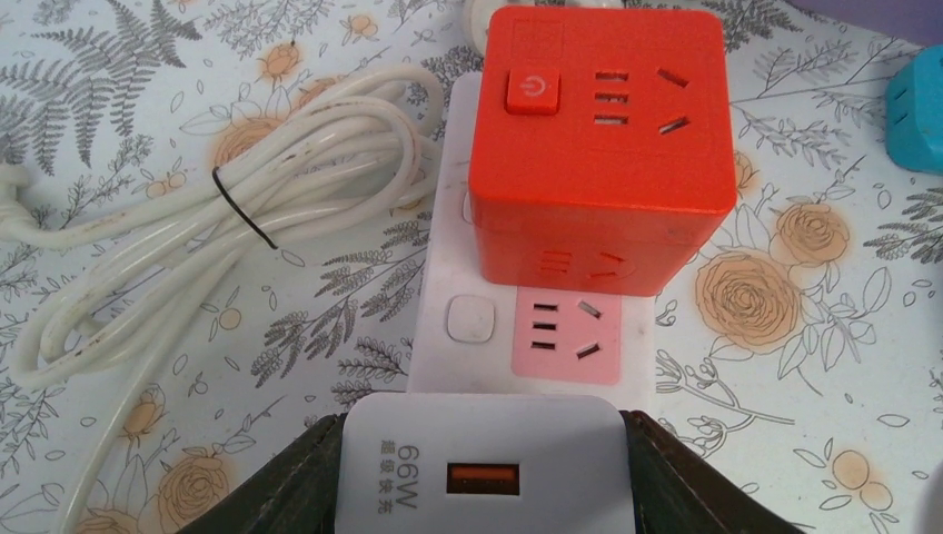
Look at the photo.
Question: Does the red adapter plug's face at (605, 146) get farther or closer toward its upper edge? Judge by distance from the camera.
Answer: farther

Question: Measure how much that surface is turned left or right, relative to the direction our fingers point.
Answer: left by 4 degrees

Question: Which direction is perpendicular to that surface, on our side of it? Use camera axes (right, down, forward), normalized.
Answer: [-0.08, -0.34, -0.94]

